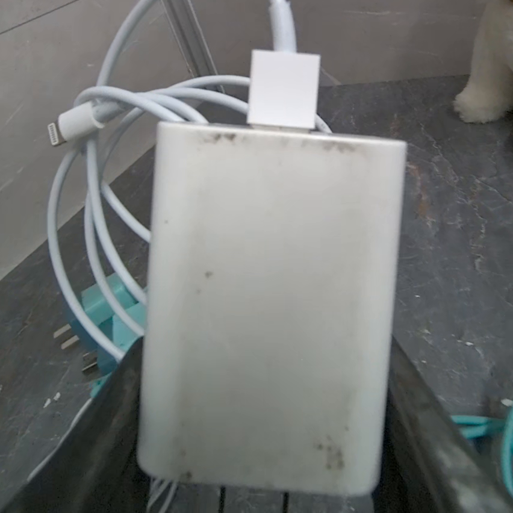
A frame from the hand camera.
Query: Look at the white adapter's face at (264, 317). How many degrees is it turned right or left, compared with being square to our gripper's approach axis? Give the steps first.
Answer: Normal (right, down, forward): x=-0.03, y=0.28, z=-0.96
Fingers: x=0.00, y=-0.68, z=0.74
Result: 1° left.
